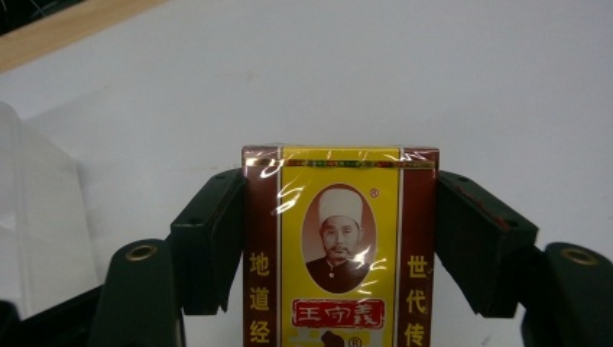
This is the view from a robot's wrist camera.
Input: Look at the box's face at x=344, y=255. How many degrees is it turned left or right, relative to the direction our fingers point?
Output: right by 1 degree
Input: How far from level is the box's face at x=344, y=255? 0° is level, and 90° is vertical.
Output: 27 degrees
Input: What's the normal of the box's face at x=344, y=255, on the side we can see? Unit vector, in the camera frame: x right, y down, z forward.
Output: (0.01, 0.00, -1.00)
